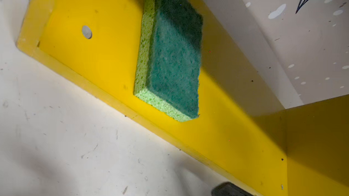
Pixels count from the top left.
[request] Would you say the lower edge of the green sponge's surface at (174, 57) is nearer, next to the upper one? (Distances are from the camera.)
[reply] yes
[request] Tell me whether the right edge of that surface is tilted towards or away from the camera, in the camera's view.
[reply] away from the camera
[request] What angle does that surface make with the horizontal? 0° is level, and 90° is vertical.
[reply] 1 deg
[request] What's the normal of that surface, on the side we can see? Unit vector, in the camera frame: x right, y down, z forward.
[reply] [0.81, -0.29, -0.51]
